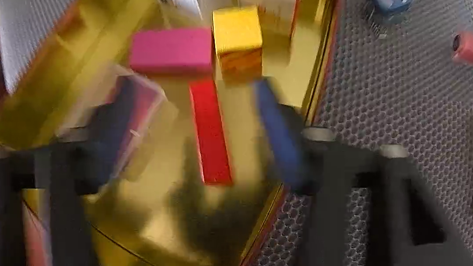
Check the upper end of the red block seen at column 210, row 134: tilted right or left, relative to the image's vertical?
Left.
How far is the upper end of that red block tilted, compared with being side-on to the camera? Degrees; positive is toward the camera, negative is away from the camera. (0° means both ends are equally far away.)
-8
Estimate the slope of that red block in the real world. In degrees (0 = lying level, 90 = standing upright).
6°.
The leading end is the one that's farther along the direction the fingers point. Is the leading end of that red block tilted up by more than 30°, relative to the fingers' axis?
Yes.
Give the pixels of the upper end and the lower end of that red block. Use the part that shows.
column 202, row 79 and column 219, row 187
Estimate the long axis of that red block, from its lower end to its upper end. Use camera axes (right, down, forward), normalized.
(-0.18, -0.98, 0.12)
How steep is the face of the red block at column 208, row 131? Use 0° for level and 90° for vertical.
6°.
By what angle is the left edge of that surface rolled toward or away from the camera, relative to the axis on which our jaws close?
10° away from the camera.
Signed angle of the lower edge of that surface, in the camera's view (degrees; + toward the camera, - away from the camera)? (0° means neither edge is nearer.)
7
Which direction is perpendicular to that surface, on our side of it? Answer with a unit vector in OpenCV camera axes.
(-0.03, -0.12, -0.99)
